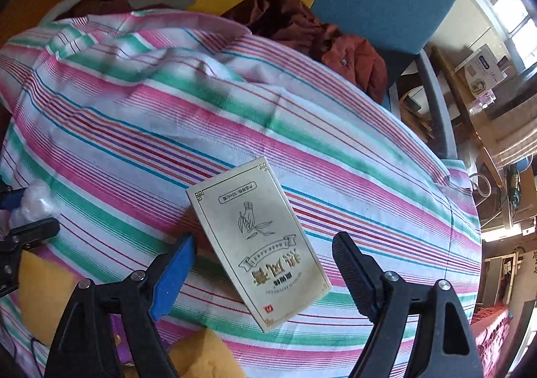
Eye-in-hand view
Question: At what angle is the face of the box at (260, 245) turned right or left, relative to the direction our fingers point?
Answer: Right by 14 deg.

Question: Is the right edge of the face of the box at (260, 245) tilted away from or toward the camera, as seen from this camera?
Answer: Away.

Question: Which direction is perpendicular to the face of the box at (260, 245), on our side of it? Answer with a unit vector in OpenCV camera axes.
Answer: x=0.24, y=-0.21, z=-0.95

